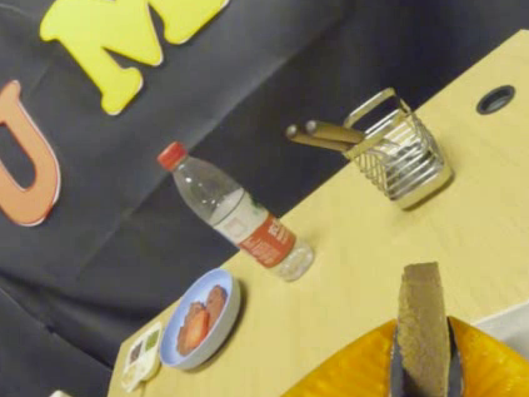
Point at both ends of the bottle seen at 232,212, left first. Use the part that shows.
166,149 and 305,271
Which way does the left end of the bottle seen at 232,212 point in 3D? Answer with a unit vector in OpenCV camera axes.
[-0.69, -0.69, -0.19]
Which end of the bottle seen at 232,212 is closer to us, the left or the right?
The left end.
